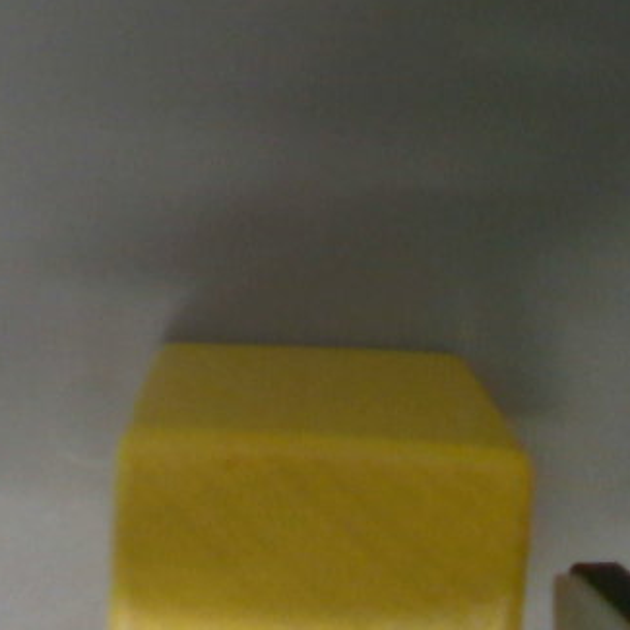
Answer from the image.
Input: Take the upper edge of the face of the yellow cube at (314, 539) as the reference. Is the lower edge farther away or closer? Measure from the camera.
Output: farther away
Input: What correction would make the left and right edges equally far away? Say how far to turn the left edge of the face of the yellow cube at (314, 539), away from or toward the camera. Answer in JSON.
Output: {"turn": "away", "degrees": 4}
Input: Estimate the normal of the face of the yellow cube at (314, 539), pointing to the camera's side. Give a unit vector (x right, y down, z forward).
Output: (0.07, 0.08, -0.99)
